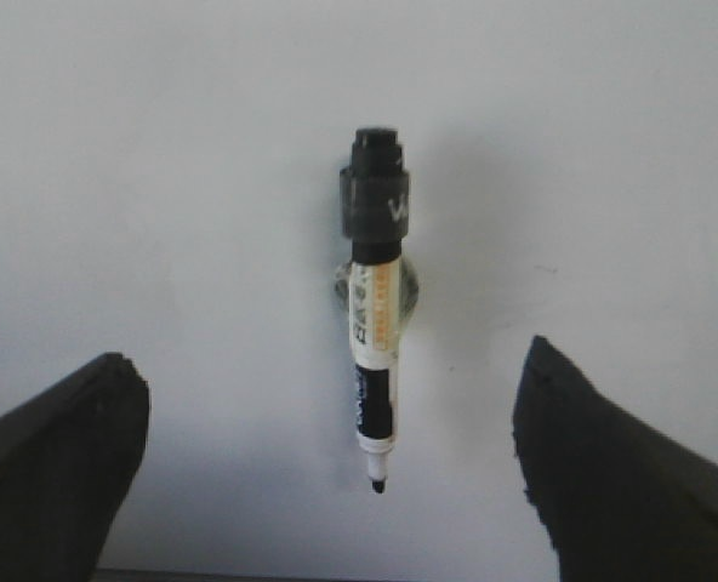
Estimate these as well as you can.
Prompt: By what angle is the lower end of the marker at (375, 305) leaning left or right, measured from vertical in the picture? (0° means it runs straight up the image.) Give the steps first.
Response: Ends: lower (376, 492); upper (374, 127)
Result: 0 deg

